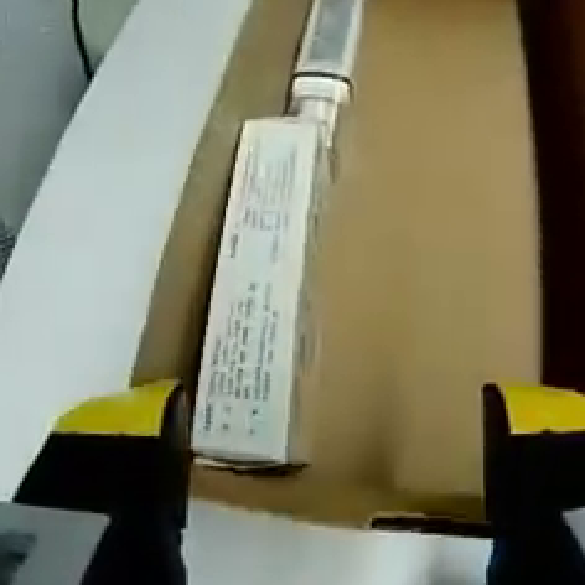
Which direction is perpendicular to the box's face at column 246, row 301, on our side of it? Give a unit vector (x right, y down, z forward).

[-0.11, -0.32, -0.94]

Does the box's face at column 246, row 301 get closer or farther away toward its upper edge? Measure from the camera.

Farther away.

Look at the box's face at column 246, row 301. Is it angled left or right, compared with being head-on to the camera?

Left.

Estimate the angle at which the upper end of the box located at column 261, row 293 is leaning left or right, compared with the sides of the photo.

8° right.

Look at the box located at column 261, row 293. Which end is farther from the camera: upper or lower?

Upper.

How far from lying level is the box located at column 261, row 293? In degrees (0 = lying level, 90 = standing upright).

0°.

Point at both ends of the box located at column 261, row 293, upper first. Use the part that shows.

column 287, row 117 and column 238, row 467

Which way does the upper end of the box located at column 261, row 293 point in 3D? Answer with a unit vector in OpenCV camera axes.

[0.11, -0.95, 0.31]

